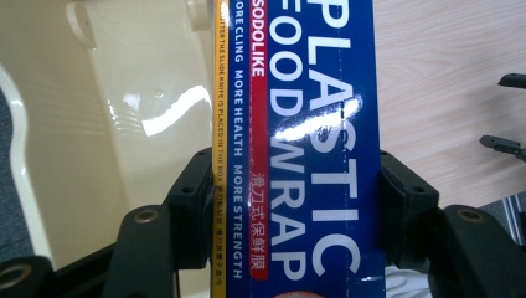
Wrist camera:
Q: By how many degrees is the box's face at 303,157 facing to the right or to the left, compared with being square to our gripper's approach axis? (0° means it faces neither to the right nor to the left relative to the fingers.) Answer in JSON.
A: {"direction": "right", "degrees": 4}
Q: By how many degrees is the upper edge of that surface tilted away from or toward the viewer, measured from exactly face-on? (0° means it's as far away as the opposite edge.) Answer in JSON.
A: {"direction": "away", "degrees": 5}
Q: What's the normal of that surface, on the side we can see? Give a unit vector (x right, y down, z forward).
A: [0.06, -0.11, -0.99]
